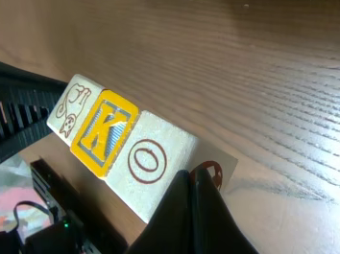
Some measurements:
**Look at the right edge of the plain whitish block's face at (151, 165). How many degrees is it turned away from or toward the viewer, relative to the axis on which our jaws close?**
Toward by 31°.

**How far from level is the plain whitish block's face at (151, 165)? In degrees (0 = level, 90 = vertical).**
36°.

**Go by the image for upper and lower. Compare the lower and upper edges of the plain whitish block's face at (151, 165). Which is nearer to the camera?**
Lower.

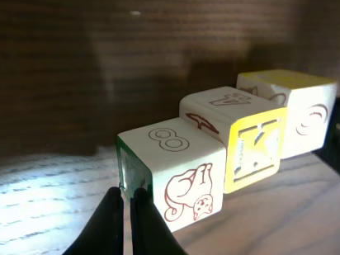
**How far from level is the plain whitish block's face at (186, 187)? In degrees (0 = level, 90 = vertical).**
2°.

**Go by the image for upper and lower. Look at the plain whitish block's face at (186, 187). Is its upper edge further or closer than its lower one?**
Closer.

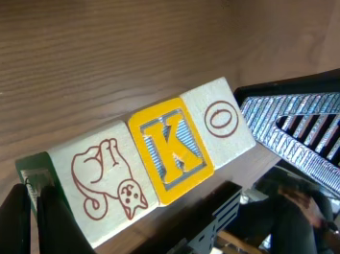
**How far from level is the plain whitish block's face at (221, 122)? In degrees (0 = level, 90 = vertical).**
36°.

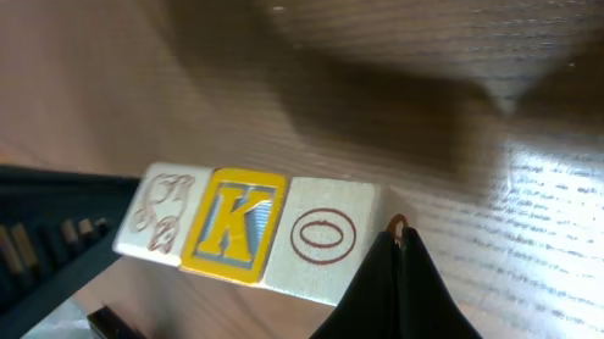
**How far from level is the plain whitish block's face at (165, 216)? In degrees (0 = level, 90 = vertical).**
39°.

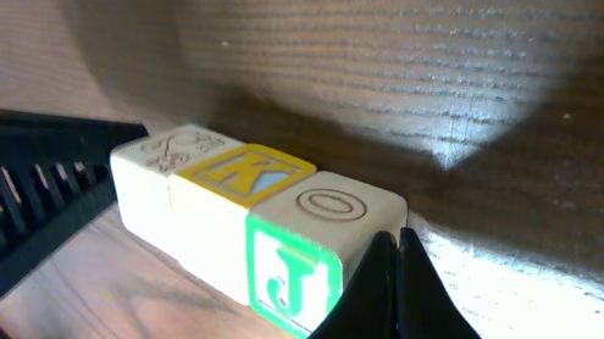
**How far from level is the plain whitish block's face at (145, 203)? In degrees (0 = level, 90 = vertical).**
5°.

